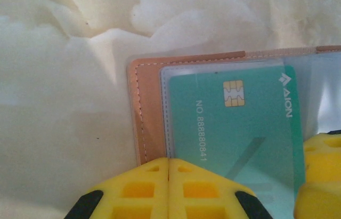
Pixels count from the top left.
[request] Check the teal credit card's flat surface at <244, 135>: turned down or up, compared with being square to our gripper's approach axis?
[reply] Up.
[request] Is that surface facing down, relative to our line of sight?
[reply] Yep.
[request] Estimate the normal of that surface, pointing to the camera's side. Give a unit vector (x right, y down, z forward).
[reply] [-0.06, 0.14, -0.99]
